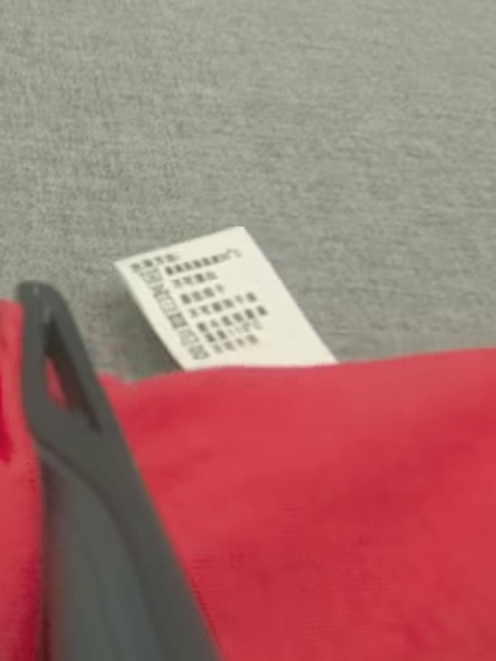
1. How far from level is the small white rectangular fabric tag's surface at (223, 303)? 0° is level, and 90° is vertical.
1 degree
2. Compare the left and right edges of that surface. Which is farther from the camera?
Right
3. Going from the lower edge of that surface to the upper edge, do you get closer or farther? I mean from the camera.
Farther
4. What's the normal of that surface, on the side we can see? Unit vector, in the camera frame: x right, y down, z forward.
(0.36, -0.58, -0.73)
